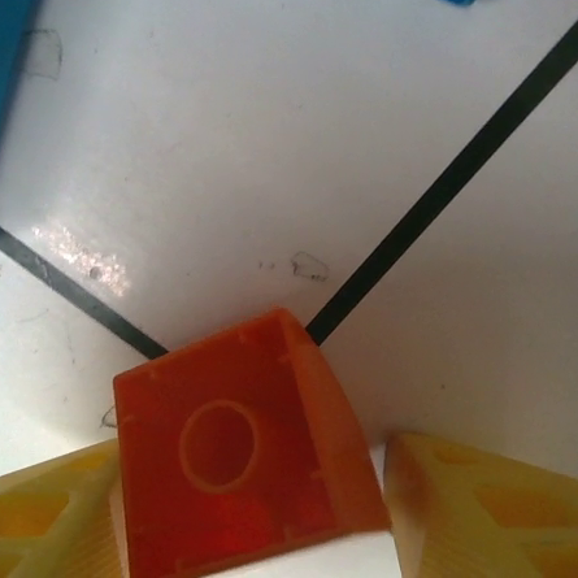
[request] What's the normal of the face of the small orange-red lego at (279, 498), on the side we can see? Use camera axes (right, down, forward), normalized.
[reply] x=-0.28, y=-0.29, z=-0.92
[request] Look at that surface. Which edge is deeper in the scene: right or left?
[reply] The left edge.
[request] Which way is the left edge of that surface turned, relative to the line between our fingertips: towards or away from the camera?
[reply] Away from the camera.
